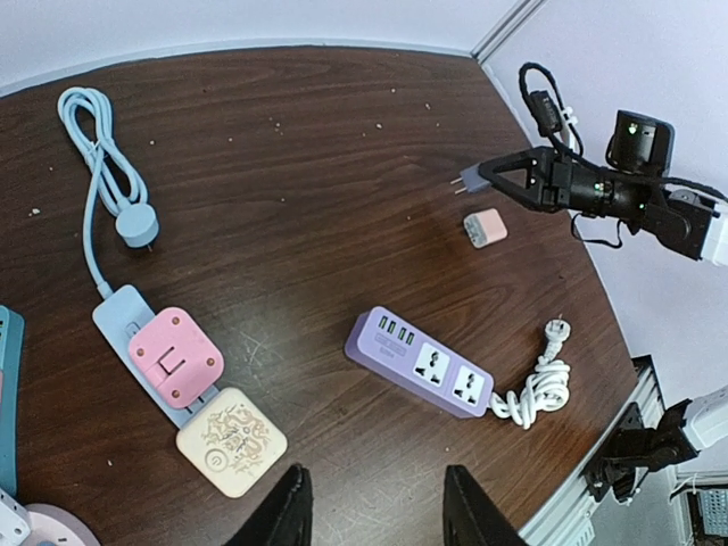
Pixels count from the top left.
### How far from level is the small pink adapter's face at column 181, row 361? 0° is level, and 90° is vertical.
6 degrees.

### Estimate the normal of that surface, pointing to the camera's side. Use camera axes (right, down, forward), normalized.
[0.38, -0.25, -0.89]

